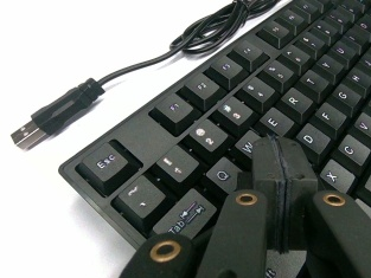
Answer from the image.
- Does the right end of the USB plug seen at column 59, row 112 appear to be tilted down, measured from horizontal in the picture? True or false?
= false
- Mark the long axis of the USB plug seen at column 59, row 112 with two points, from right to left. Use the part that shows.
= column 97, row 84 and column 16, row 145
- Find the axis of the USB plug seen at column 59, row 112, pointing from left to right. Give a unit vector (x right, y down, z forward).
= x=0.67, y=-0.70, z=0.23
